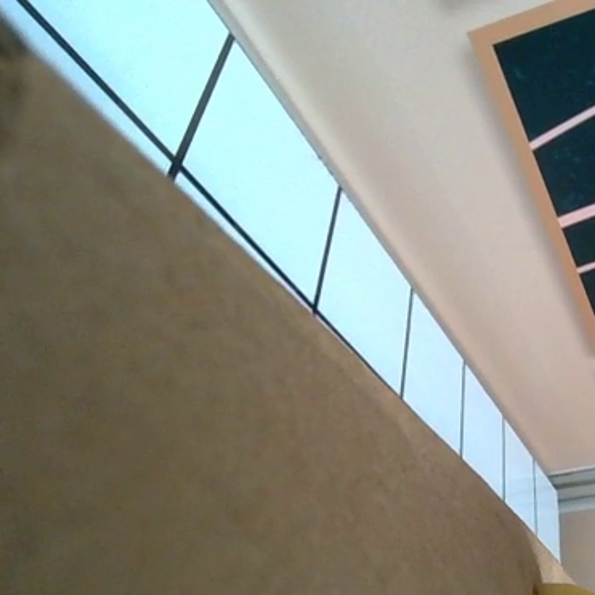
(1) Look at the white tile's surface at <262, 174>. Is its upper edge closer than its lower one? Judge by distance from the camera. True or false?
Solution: False
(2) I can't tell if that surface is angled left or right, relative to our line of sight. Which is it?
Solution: Right
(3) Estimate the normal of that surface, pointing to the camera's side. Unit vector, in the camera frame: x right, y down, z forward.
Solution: [0.81, -0.24, -0.53]
